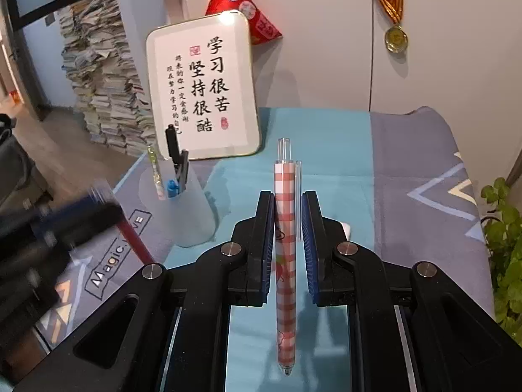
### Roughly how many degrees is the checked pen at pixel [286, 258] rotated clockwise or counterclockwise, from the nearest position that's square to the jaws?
0°.

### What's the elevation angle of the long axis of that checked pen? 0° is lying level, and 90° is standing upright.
43°.

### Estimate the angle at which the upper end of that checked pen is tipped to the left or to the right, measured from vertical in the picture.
0°.

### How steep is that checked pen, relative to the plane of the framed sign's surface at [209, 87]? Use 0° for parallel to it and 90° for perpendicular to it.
21°.

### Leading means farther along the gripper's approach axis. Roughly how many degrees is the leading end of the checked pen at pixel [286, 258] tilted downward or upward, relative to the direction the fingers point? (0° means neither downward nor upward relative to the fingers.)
64° upward.

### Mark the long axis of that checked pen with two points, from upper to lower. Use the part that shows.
[287, 138] and [286, 375]

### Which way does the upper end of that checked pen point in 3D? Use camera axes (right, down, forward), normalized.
x=0.01, y=-1.00, z=-0.05

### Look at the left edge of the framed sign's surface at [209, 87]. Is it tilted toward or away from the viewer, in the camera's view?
Away from the viewer.

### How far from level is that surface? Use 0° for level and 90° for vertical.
65°.

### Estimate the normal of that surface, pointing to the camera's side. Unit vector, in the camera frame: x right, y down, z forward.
x=-0.11, y=0.41, z=-0.90

